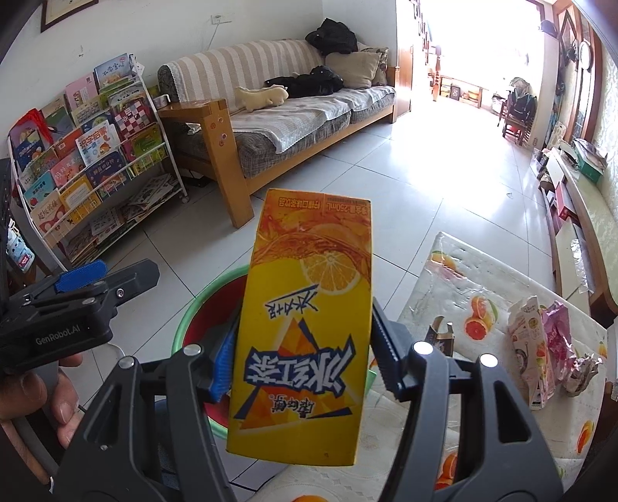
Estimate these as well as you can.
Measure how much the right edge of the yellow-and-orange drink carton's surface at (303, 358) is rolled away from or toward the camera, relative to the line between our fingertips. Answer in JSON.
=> {"direction": "none", "degrees": 0}
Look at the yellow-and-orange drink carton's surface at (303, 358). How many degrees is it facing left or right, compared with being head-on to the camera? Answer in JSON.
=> {"direction": "none", "degrees": 0}
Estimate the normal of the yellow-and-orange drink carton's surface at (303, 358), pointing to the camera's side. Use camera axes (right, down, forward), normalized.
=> (0.01, -0.45, -0.89)
